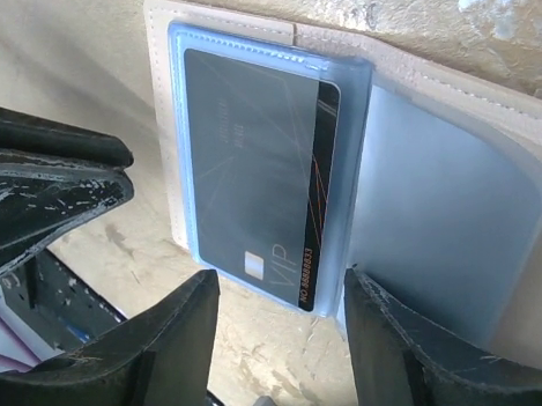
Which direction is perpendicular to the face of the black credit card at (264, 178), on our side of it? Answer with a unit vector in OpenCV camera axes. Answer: (-0.56, 0.44, -0.70)
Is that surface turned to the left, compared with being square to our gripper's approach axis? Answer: Yes.
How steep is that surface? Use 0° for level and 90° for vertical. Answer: 1 degree.
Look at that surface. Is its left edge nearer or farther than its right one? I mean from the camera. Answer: Farther.
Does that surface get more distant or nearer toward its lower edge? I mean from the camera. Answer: More distant.
